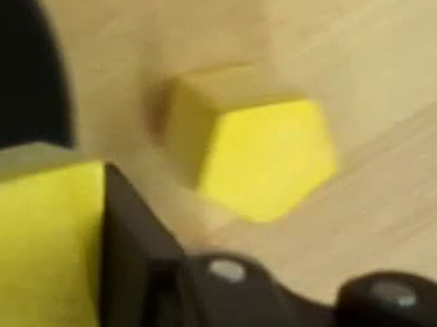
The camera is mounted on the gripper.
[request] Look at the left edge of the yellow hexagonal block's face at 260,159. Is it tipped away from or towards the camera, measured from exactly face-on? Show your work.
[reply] Normal (right, down, forward): [0.34, 0.36, -0.87]
Result: towards
